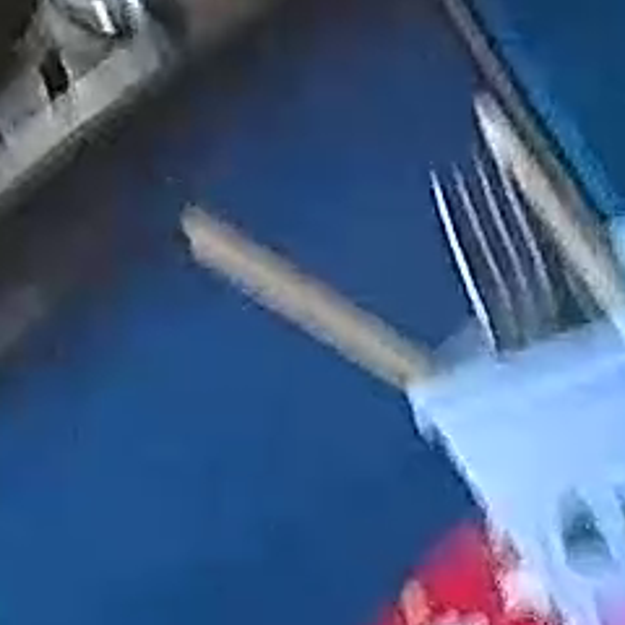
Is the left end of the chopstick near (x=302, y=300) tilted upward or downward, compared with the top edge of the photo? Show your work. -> Ends: left (x=178, y=222); right (x=427, y=378)
Result: Upward
